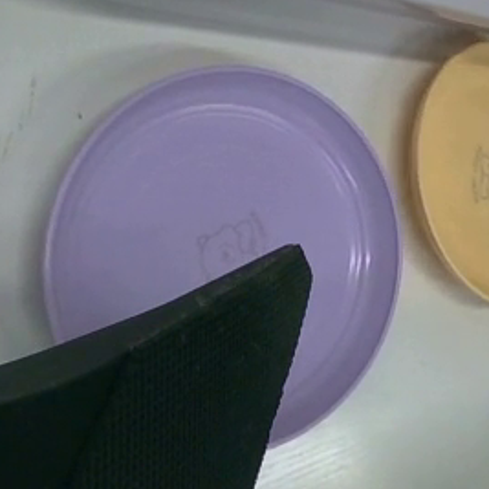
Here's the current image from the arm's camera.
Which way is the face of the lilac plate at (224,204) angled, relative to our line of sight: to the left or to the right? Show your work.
Normal (right, down, forward): [0.51, -0.04, -0.86]
Result: Right.
